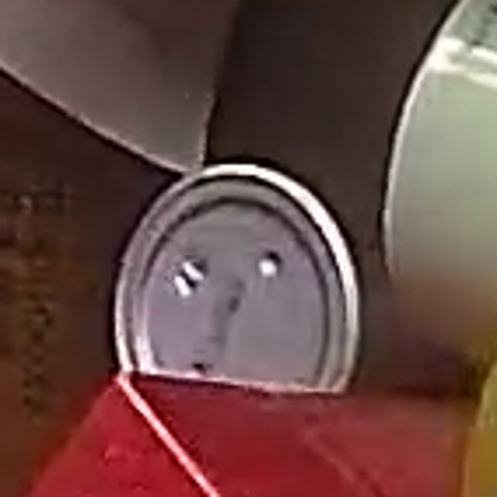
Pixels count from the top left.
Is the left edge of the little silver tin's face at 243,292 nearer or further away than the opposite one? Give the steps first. Normal (right, down, forward): [-0.59, -0.06, -0.80]
Result: further away
